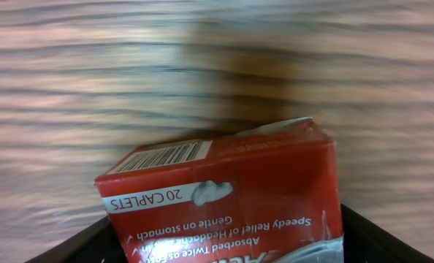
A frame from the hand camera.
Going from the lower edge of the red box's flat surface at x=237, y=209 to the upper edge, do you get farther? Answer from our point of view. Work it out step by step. Normal (right, down, forward): (-0.07, 0.20, -0.98)
Result: no
